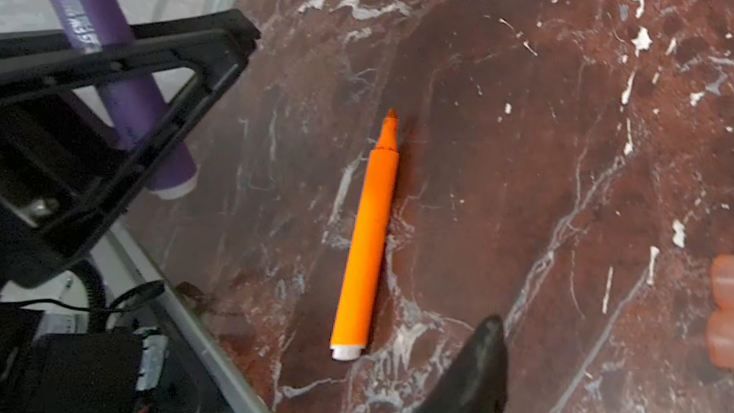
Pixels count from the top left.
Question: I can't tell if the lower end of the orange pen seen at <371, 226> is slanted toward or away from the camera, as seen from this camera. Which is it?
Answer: Toward.

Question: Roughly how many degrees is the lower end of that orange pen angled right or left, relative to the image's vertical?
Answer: Left by 11°.

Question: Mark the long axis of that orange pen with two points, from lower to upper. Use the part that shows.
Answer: <344, 360> and <394, 110>

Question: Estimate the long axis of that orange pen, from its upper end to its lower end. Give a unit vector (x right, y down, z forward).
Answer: (-0.14, 0.97, -0.22)

